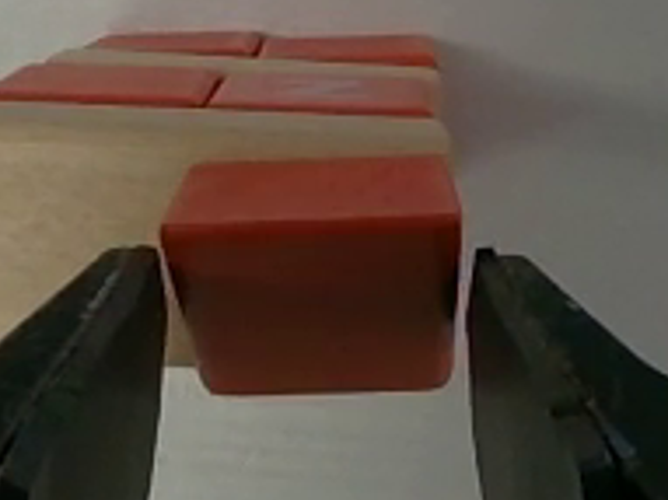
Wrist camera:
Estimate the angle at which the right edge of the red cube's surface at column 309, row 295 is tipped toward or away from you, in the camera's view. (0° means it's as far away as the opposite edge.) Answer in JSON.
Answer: {"direction": "toward", "degrees": 1}
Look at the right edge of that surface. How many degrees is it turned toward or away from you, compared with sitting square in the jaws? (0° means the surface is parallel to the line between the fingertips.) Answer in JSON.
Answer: {"direction": "none", "degrees": 0}
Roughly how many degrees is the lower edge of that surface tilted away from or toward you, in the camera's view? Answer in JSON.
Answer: {"direction": "away", "degrees": 47}
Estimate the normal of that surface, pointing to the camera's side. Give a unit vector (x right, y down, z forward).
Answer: x=0.00, y=0.71, z=-0.70
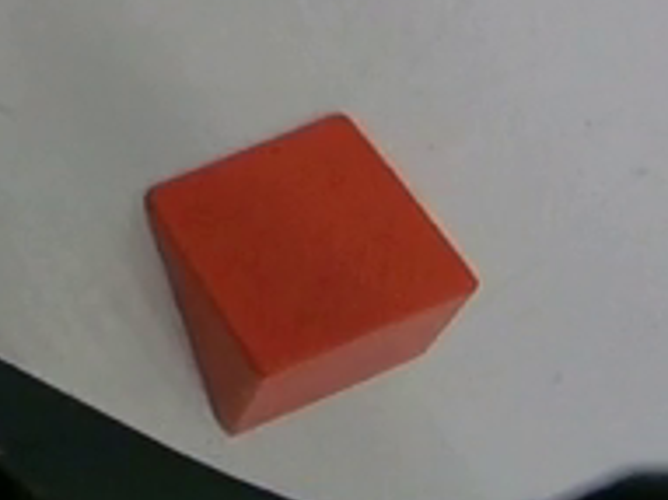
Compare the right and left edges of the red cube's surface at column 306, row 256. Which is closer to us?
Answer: left
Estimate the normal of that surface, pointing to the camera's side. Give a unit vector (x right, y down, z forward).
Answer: x=0.25, y=-0.35, z=-0.90
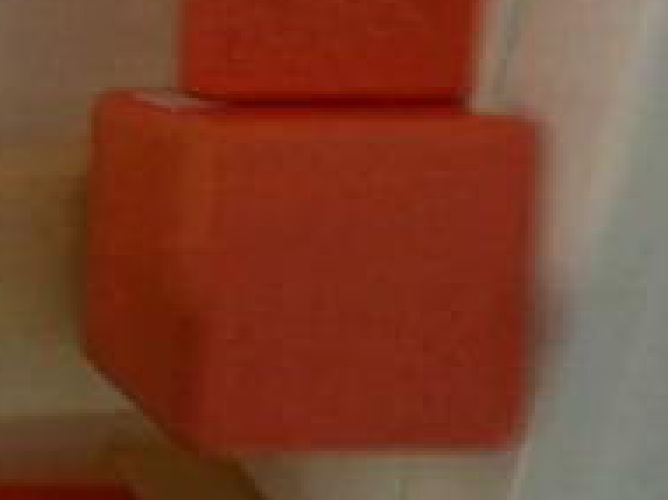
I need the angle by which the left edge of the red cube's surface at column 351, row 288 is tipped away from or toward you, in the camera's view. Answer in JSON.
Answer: {"direction": "toward", "degrees": 31}
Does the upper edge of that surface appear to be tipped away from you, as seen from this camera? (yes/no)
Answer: no
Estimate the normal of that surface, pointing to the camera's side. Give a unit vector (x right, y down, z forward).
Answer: x=0.50, y=0.16, z=-0.85
